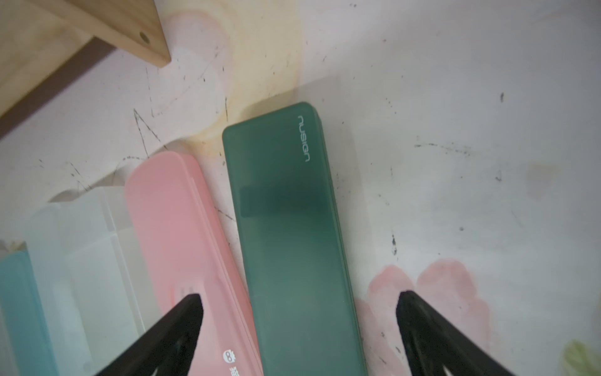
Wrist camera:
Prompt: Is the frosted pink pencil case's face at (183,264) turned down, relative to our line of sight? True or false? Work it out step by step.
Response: Normal (right, down, forward): (-0.30, 0.07, -0.95)
Result: True.

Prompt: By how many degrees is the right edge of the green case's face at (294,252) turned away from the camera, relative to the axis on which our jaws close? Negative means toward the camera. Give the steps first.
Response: Normal (right, down, forward): (-0.31, 0.08, -0.95)
Line between the fingertips: (1.00, 0.01, 0.01)
Result: -19

